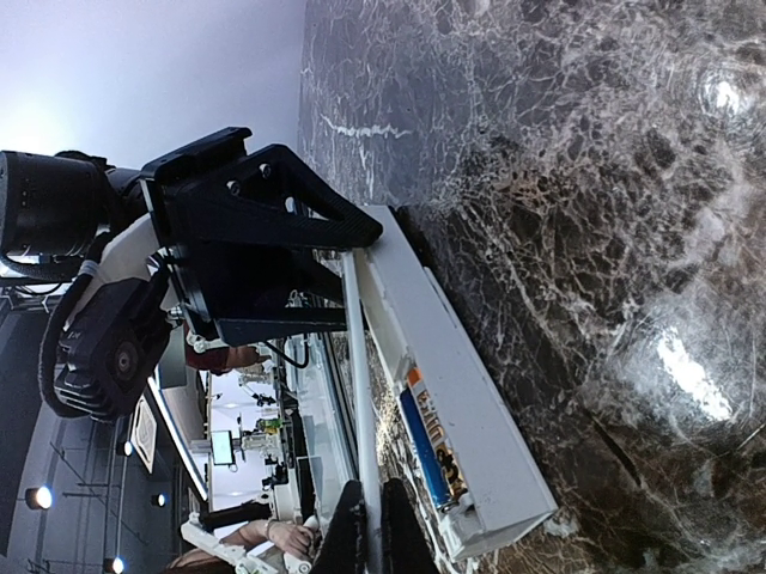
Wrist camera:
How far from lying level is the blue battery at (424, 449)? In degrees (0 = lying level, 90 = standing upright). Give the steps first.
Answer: Ends: upper (403, 390); lower (445, 507)
Axis, lower to upper (right, down, forward): x=-0.21, y=-0.49, z=0.85
Up: x=-0.96, y=0.06, z=-0.28
Result: 4 degrees.
